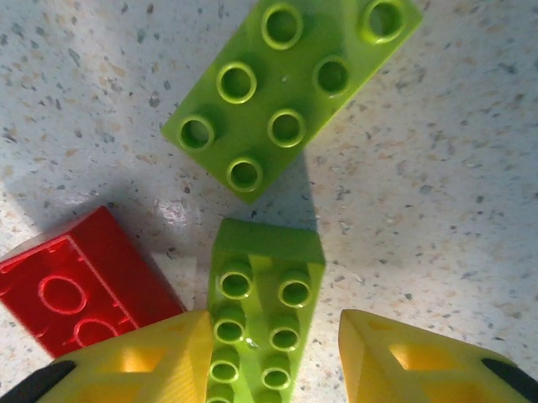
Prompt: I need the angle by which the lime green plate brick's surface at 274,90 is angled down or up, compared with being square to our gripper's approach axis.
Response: Up by 6°.

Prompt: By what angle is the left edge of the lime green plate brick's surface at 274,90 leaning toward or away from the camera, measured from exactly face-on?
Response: Away from the camera by 1°.

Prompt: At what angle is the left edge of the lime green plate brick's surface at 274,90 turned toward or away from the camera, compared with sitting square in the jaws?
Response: Away from the camera by 2°.

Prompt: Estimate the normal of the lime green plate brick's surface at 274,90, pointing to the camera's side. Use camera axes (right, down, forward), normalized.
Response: x=-0.04, y=0.34, z=-0.94

